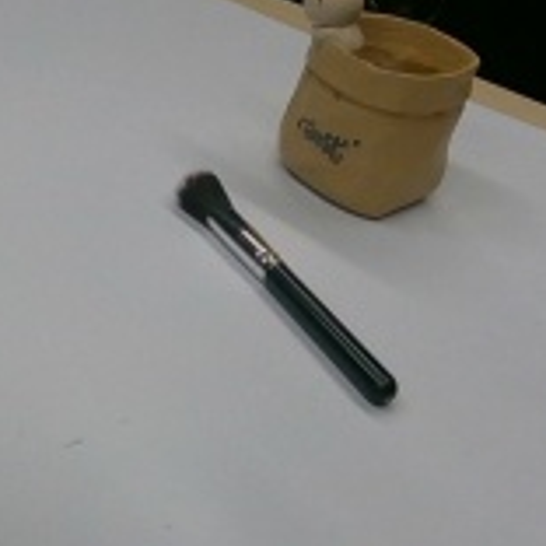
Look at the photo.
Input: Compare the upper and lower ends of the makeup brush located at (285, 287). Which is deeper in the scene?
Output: The upper end.
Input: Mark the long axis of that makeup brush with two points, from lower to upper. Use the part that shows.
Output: (389, 401) and (187, 179)
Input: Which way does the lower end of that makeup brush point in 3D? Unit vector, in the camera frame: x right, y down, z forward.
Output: [0.53, 0.59, -0.61]
